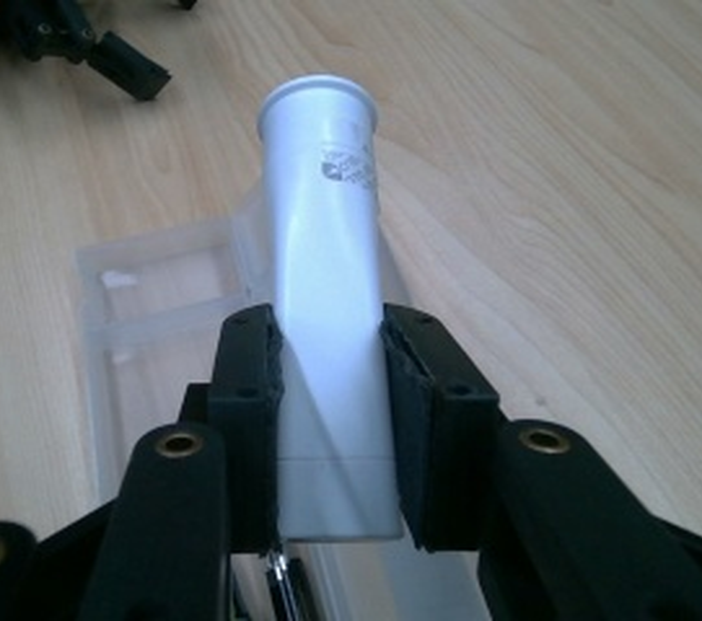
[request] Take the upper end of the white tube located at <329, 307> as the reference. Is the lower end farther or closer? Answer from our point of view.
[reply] Closer.
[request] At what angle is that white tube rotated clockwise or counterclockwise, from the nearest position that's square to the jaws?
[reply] 2° counterclockwise.
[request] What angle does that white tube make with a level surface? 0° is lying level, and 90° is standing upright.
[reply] 6°.
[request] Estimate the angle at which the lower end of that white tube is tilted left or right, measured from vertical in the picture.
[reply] 3° right.
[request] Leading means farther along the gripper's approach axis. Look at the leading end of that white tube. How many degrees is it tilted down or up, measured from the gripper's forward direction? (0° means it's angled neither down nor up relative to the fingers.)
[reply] 51° up.
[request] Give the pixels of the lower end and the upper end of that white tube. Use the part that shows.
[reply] <342, 538> and <315, 76>
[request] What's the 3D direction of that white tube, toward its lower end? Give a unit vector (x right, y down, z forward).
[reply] x=0.07, y=0.93, z=-0.36
